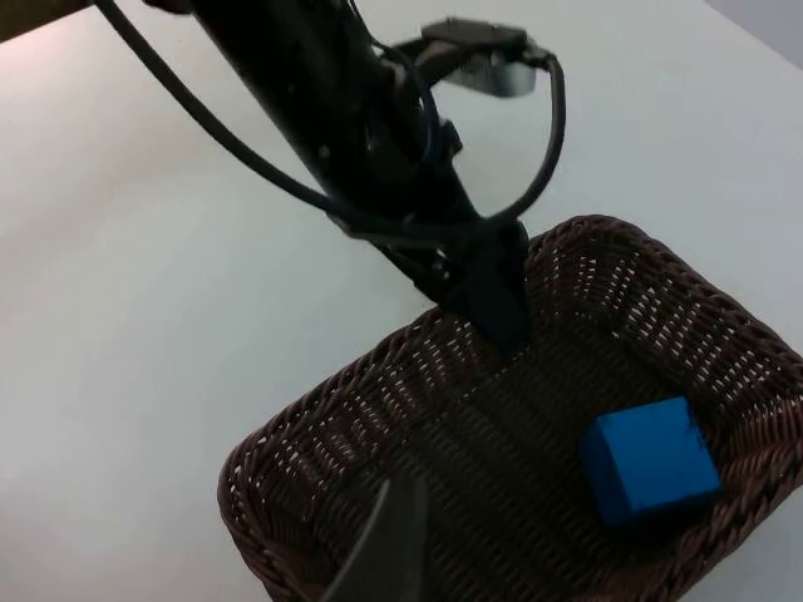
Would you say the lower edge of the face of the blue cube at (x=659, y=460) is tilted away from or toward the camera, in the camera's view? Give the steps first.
Normal (right, down, forward): [0.01, -0.47, -0.88]
Result: Toward the camera.

